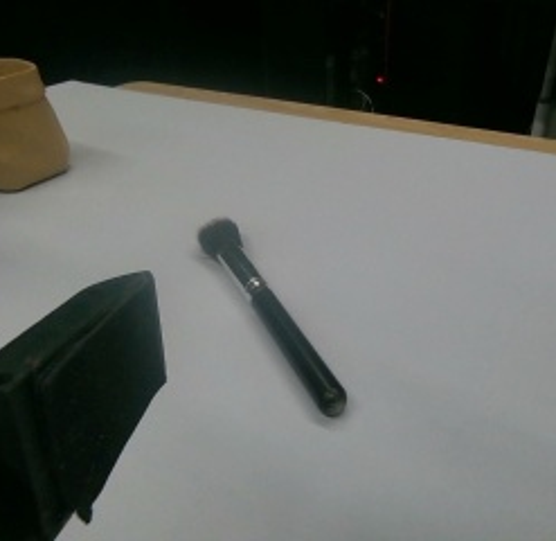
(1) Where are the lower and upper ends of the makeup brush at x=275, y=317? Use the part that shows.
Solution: x=341, y=412 and x=209, y=222
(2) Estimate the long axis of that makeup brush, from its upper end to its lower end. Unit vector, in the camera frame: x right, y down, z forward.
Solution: (0.39, 0.49, -0.78)
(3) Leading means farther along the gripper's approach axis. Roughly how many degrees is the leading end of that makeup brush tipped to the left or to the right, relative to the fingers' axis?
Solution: Left by 31°
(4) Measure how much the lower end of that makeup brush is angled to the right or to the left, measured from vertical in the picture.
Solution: Right by 35°
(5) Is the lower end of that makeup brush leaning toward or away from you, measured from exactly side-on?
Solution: Toward
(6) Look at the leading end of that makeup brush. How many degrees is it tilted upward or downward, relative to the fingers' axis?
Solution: Up by 17°
